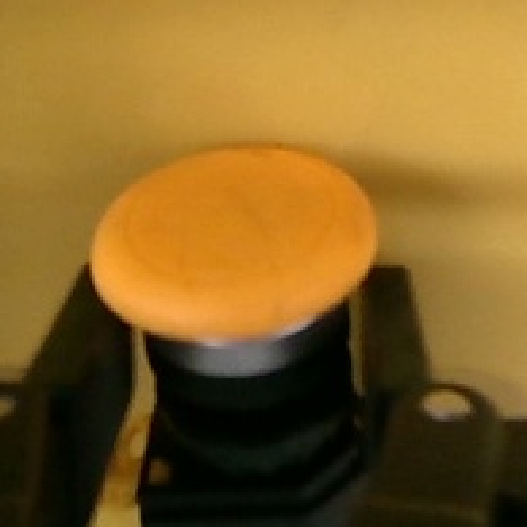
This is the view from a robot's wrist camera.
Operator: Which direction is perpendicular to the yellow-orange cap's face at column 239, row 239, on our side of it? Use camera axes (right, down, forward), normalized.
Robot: x=-0.05, y=-0.70, z=-0.72
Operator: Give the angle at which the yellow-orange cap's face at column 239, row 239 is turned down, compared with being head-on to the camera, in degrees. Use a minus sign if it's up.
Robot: -46
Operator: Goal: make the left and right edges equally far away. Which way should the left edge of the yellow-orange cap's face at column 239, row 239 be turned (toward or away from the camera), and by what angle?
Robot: turn it toward the camera by 5 degrees
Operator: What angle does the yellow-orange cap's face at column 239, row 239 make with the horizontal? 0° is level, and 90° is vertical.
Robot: 77 degrees
